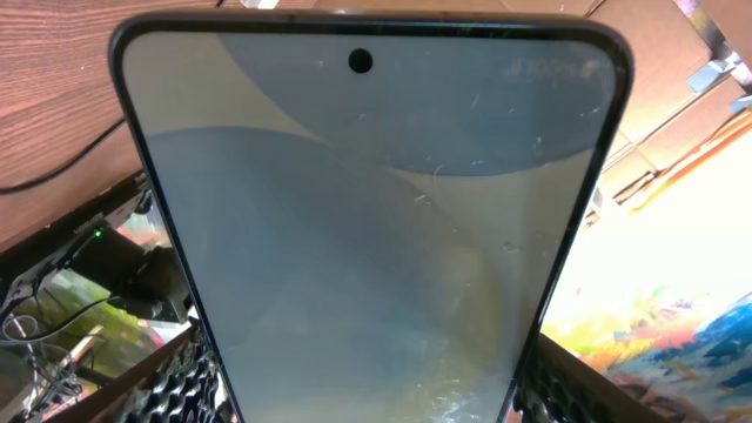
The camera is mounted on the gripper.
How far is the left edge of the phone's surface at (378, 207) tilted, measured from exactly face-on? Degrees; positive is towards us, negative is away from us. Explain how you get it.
Normal (right, down, forward): (-0.04, 0.52, -0.86)
Result: -2
